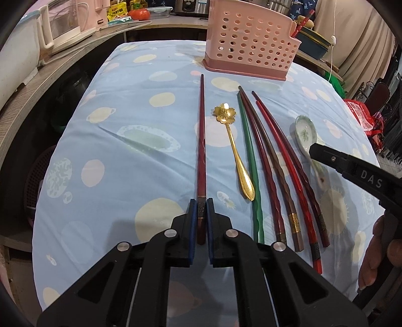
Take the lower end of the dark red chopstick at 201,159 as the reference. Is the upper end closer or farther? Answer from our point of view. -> farther
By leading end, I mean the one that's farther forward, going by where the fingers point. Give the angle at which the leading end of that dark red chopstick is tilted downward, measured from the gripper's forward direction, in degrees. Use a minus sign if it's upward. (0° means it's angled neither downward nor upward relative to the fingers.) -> -45
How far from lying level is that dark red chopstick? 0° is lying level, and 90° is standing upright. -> 0°
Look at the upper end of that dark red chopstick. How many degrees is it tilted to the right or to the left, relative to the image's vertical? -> 0°
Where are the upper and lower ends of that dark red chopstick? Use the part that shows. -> 202,74 and 201,244
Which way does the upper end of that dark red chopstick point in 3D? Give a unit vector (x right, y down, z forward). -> [0.01, -0.87, 0.50]
